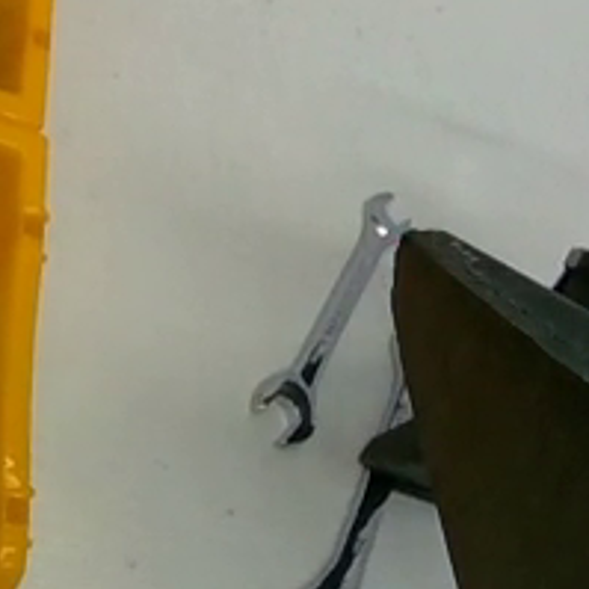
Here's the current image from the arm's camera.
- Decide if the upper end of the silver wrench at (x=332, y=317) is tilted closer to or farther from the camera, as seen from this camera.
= Farther
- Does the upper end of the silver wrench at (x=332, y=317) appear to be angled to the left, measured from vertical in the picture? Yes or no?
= No
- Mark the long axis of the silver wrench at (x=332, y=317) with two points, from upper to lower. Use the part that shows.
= (x=398, y=198) and (x=266, y=437)
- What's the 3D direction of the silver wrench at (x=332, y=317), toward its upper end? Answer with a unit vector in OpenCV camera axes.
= (0.40, -0.67, 0.63)
